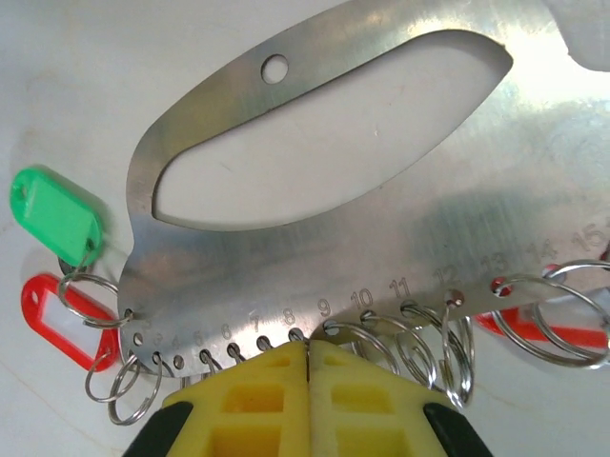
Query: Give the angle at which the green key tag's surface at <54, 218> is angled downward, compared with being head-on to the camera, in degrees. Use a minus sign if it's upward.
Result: 1
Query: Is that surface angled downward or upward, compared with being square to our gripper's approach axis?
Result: Up
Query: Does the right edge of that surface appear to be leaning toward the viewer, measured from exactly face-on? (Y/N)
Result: Y
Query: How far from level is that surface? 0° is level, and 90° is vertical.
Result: 2 deg
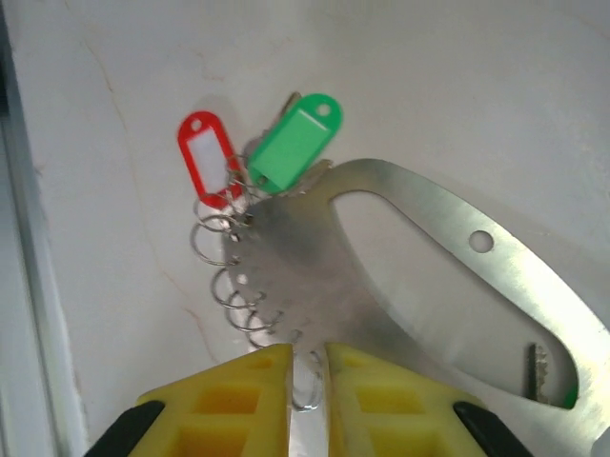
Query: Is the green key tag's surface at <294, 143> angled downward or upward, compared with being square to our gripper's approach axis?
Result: Up
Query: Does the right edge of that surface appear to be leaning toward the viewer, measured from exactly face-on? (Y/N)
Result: Y
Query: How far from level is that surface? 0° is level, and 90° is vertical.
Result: 5 deg
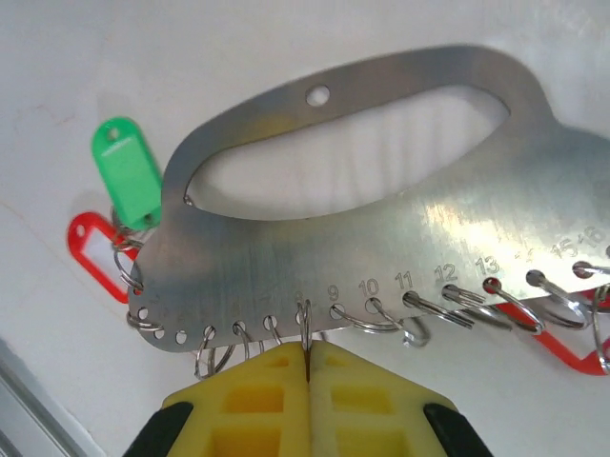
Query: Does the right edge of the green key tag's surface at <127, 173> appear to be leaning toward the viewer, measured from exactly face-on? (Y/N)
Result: Y
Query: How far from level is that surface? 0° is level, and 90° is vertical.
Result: 5 deg
